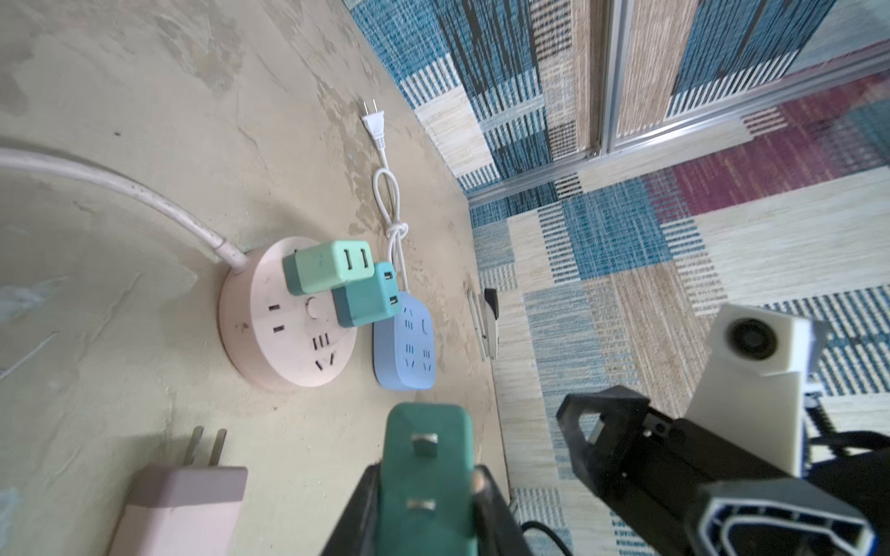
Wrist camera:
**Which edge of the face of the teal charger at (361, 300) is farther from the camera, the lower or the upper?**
lower

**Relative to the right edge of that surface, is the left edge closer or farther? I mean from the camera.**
farther

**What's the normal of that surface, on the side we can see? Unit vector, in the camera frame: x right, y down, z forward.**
[-0.26, 0.12, -0.96]

